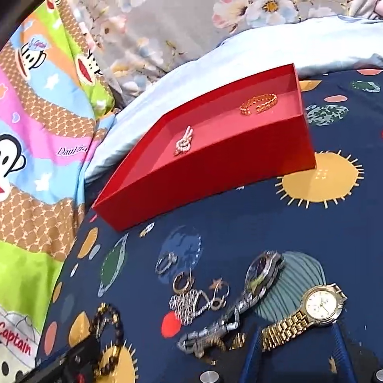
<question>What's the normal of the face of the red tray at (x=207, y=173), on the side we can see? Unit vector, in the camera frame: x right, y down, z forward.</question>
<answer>[-0.21, 0.66, -0.72]</answer>
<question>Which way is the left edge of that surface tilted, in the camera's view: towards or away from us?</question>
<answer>away</answer>
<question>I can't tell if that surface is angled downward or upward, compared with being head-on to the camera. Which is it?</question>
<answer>down</answer>
